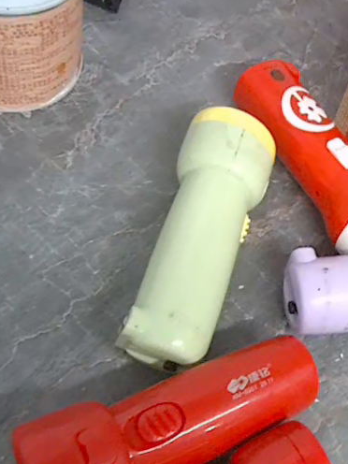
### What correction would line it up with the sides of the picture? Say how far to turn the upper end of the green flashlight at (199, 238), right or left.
Turn it 16° left.

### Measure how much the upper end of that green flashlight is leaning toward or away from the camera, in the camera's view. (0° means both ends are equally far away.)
28° away.

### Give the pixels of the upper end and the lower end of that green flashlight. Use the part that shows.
(237, 109) and (161, 368)

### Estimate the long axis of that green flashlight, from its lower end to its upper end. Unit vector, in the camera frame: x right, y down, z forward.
x=0.28, y=-0.85, z=0.45

